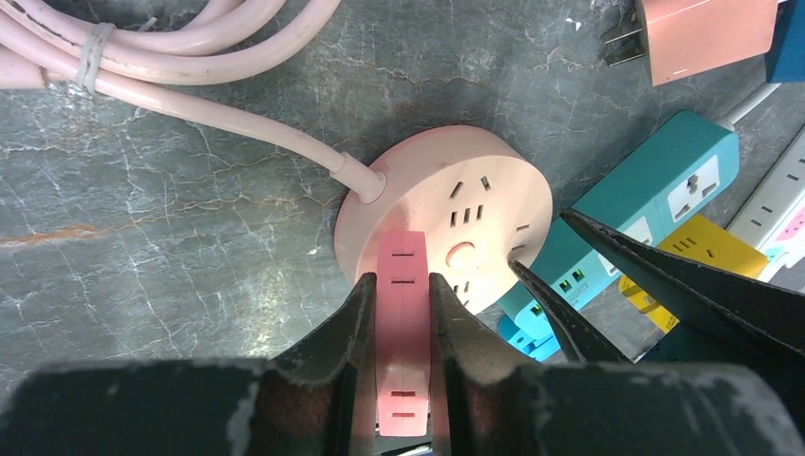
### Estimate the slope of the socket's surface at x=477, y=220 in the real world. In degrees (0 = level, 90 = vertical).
2 degrees

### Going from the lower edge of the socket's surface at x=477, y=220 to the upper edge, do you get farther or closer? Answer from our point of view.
closer

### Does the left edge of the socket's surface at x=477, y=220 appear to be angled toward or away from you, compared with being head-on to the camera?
toward

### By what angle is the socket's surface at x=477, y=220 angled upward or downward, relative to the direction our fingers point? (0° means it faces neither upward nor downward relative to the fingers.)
up by 13 degrees

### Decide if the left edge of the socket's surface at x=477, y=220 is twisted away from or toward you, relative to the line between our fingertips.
toward

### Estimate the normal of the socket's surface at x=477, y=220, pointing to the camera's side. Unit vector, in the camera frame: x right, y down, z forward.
(0.40, 0.55, -0.73)

